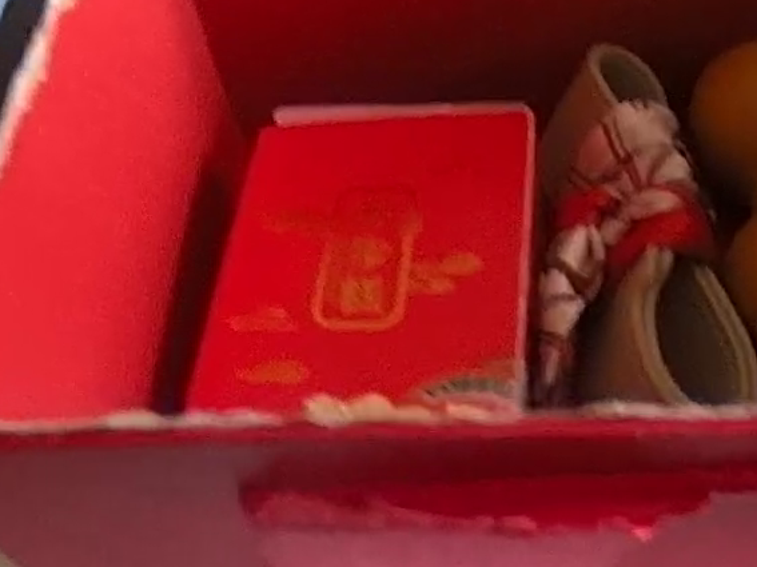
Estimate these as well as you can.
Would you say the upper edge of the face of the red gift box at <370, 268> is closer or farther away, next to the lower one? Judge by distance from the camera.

Farther away.

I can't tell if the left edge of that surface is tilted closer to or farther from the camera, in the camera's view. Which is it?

Farther from the camera.

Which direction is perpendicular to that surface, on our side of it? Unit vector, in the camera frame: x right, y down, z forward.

(-0.18, -0.61, -0.77)

